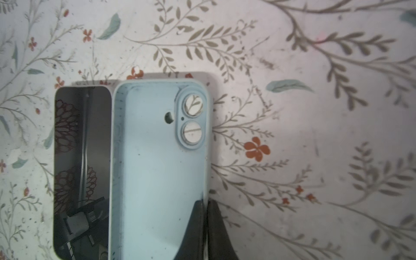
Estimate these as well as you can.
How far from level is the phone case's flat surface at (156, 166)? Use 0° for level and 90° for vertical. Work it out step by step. Normal (right, down, forward): (-0.25, 0.01, -0.97)
Up: (-0.28, 0.02, -0.96)
Result: 2 deg
